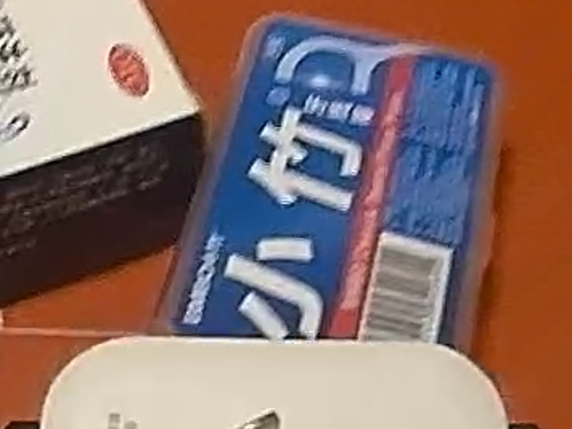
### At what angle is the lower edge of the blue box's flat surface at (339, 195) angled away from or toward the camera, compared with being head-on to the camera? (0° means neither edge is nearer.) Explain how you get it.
Normal (right, down, forward): (0.07, -0.54, -0.84)
Result: Toward by 34 degrees.

